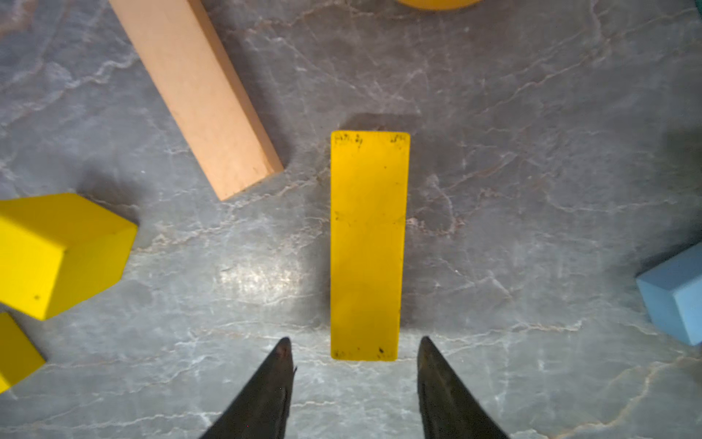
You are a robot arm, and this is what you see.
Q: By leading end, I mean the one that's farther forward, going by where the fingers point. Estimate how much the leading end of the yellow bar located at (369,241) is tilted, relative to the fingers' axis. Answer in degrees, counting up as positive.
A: 73
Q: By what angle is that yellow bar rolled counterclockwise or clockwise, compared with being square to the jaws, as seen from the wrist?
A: Clockwise by 2°.
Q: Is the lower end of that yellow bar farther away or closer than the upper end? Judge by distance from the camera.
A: Farther away.
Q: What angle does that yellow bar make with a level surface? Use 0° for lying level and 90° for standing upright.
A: 2°.
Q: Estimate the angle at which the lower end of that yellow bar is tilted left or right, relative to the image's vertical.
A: Left by 3°.
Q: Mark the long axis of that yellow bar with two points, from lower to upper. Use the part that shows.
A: (363,361) and (374,131)
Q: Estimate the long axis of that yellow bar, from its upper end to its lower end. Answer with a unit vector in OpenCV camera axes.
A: (-0.04, 0.98, 0.18)
